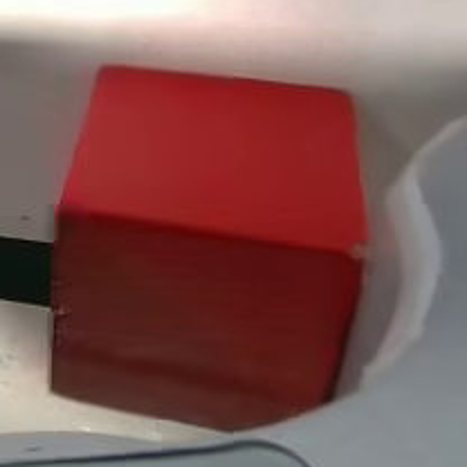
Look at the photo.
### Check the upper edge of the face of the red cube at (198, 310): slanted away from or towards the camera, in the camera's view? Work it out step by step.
Normal (right, down, forward): x=-0.10, y=0.59, z=-0.80
Result: towards the camera

